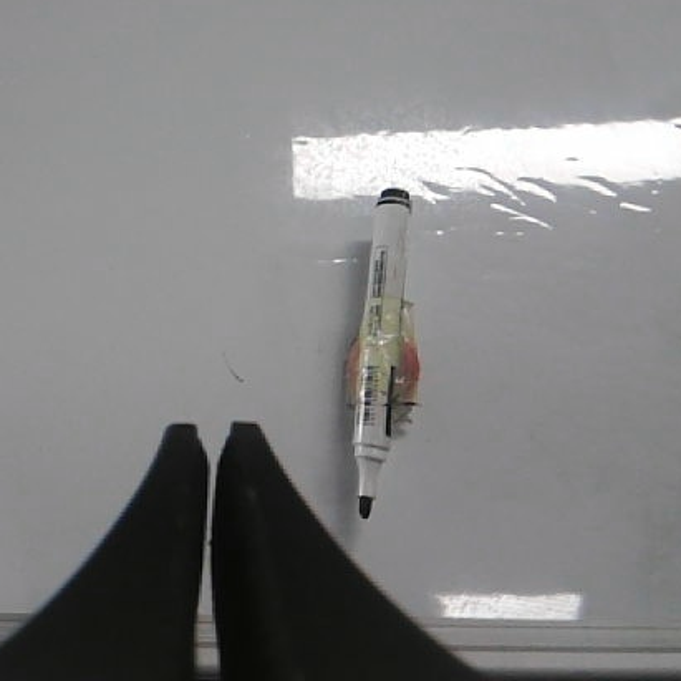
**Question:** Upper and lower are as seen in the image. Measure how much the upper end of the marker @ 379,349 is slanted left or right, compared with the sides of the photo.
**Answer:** Right by 6°.

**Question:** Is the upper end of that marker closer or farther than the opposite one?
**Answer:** Farther.

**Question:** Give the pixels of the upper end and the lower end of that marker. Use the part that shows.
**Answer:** 396,189 and 363,517

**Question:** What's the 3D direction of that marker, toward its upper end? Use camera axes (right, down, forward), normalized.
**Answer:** x=0.12, y=-0.95, z=0.29

